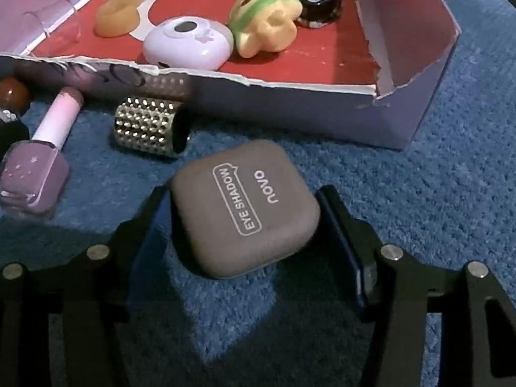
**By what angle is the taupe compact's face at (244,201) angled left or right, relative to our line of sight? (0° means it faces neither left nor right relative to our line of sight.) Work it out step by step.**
Normal (right, down, forward): [0.00, -0.44, -0.90]
Result: 2° left.

